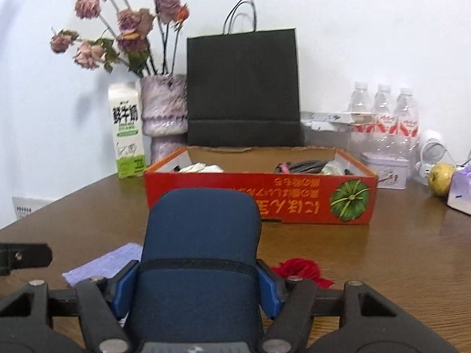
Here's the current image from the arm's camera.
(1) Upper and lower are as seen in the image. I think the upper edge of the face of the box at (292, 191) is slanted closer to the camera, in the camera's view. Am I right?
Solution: Yes
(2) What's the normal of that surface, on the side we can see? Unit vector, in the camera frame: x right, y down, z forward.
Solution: (-0.09, 0.29, -0.95)
